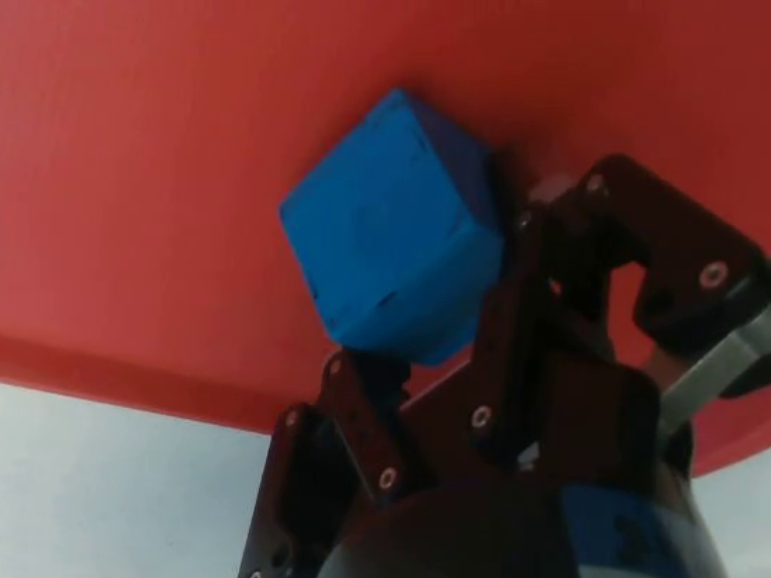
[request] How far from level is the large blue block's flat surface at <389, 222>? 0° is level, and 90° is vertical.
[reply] 76°
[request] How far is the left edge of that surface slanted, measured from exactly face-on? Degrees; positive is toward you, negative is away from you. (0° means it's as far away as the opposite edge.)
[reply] -42
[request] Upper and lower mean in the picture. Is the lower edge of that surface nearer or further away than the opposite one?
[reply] nearer
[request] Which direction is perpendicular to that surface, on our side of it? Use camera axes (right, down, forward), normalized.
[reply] (-0.63, -0.27, -0.73)
